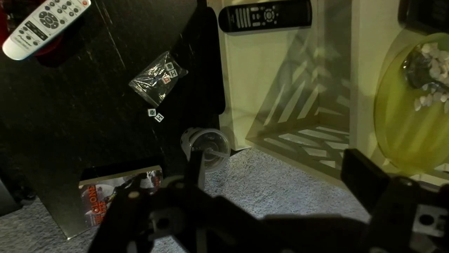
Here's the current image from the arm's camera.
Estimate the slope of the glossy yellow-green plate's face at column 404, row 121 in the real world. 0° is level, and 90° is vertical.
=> 4 degrees
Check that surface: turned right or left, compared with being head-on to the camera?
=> right
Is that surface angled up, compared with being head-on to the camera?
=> no
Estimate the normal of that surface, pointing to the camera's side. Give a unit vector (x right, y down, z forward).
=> x=0.36, y=0.20, z=-0.91
